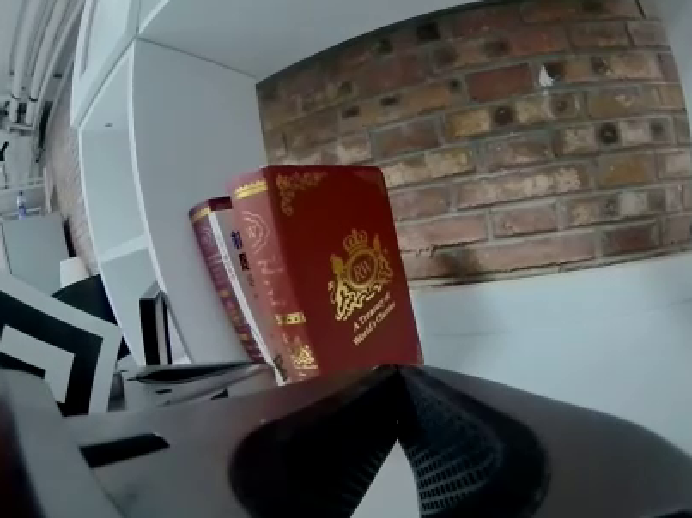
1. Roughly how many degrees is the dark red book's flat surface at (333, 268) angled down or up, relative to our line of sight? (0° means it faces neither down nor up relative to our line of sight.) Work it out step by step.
Normal (right, down, forward): x=0.70, y=-0.04, z=-0.71
Result: Up by 1°
